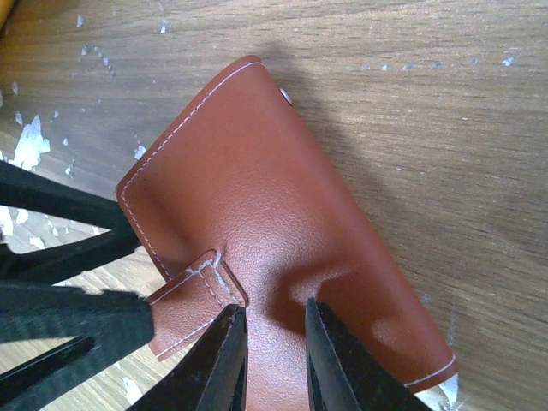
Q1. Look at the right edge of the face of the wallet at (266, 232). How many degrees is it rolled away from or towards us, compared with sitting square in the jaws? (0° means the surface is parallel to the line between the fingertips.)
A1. 24 degrees towards

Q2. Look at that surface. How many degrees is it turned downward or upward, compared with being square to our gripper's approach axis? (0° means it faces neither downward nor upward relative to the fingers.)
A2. 20 degrees up

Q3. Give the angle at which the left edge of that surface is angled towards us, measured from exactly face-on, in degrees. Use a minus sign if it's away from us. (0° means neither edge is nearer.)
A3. -26

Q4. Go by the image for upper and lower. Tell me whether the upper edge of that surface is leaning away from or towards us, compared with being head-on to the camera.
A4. towards

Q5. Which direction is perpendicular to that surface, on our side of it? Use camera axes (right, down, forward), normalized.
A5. x=-0.42, y=0.10, z=-0.90

